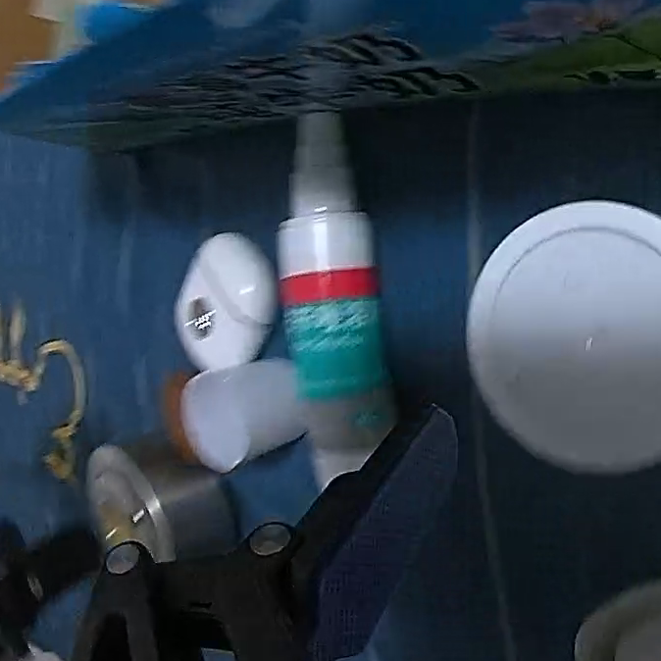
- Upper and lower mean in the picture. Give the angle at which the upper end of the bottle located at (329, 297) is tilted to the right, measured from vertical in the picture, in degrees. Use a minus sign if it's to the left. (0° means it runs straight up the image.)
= -7
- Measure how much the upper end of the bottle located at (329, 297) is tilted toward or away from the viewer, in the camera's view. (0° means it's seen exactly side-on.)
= 3 degrees away from the viewer
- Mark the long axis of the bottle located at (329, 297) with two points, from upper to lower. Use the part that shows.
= (317, 112) and (363, 478)
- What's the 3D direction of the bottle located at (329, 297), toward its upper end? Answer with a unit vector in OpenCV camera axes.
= x=-0.14, y=-0.99, z=-0.01
